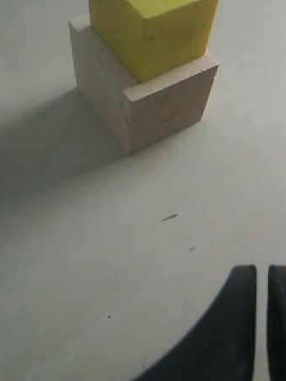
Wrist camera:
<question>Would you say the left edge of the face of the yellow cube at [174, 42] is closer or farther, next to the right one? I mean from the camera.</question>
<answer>closer</answer>
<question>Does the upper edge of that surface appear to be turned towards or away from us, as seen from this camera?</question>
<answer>towards</answer>
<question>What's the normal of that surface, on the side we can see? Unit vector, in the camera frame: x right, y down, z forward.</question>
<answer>x=0.55, y=0.77, z=-0.32</answer>
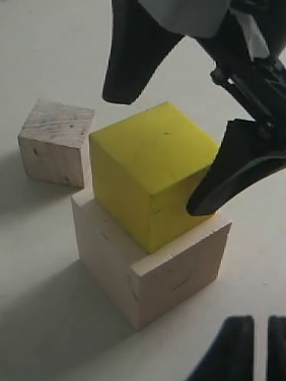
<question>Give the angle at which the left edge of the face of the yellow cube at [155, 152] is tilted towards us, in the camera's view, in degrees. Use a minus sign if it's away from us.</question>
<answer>4</answer>
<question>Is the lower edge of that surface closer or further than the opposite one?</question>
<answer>closer</answer>
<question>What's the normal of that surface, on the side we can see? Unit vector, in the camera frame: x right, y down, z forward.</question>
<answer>x=0.02, y=-0.63, z=-0.78</answer>
